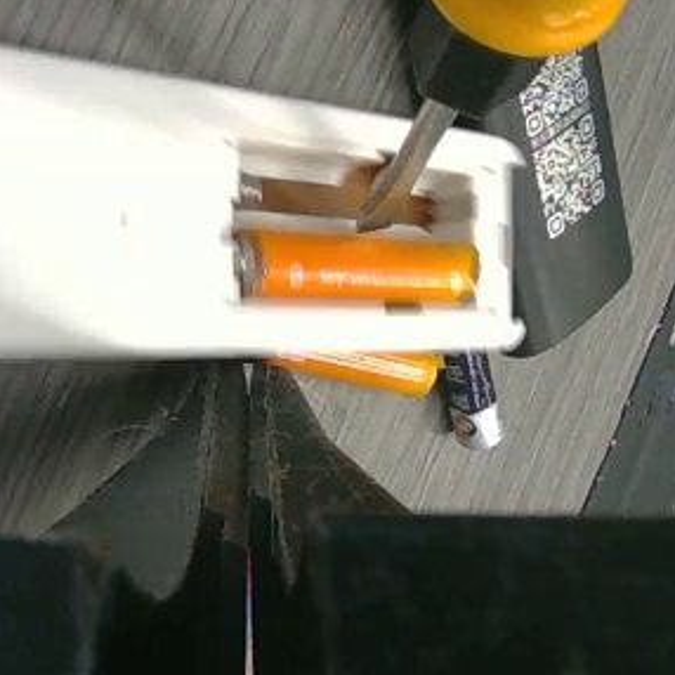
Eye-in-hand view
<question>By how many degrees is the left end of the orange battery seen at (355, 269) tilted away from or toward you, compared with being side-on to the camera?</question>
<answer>Toward me by 39°</answer>
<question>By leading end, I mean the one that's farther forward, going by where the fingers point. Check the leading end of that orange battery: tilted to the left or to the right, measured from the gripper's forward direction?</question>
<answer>To the right</answer>
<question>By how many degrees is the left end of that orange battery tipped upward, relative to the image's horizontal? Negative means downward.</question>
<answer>3</answer>
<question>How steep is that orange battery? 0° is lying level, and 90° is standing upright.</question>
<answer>5°</answer>
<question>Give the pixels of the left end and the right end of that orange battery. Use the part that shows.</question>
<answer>(235, 263) and (477, 276)</answer>
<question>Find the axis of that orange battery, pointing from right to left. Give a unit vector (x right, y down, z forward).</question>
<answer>[-0.80, 0.00, -0.60]</answer>
